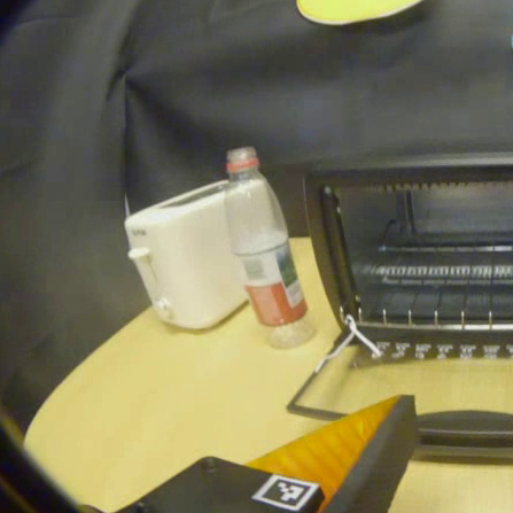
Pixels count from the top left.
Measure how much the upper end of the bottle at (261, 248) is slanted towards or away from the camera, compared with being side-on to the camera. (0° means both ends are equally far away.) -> 14° towards the camera.
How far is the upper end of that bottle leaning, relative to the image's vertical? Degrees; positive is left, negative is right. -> 15
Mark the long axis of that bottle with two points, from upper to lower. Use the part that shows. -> (242, 147) and (295, 346)
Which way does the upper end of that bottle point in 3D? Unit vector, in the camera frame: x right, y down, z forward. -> (-0.25, -0.94, -0.24)
